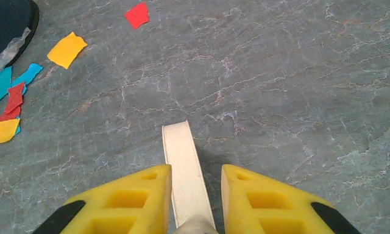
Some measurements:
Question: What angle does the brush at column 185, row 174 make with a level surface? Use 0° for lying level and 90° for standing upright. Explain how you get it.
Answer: Ends: upper column 174, row 123; lower column 197, row 233
Axis, lower to upper (right, down, forward): x=-0.23, y=-0.87, z=0.45
Up: x=-0.29, y=-0.32, z=-0.90
Result: 4°

